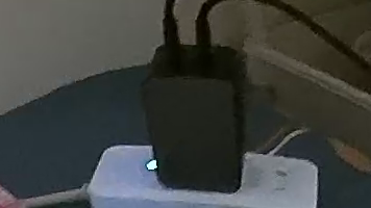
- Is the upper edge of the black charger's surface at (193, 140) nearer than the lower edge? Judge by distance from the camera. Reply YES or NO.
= YES
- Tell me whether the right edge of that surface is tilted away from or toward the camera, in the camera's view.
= toward
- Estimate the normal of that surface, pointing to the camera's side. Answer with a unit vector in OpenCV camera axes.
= (-0.15, 0.49, -0.86)
